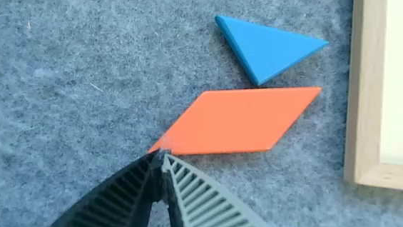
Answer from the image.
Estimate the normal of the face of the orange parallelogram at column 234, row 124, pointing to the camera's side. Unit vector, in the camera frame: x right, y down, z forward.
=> x=0.07, y=-0.08, z=-0.99
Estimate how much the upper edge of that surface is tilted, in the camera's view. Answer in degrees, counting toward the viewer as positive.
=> -3
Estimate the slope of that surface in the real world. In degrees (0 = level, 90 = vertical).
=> 1 degree
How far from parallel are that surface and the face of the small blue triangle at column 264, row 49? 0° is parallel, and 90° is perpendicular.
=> 3 degrees
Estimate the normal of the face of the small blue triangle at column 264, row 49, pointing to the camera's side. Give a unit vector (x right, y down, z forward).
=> x=0.06, y=-0.03, z=-1.00
